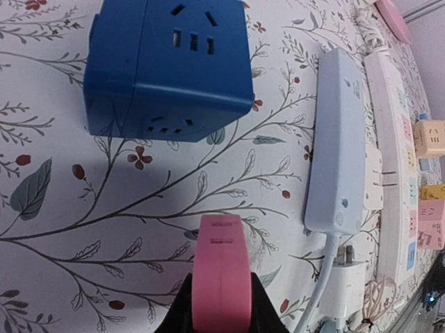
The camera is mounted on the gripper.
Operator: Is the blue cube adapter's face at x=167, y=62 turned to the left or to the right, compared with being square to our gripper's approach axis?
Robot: Right
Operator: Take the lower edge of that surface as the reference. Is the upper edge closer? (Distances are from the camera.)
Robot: Nope
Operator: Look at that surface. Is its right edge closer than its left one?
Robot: Nope
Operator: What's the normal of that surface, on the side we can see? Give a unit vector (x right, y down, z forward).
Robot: (0.47, -0.10, -0.88)
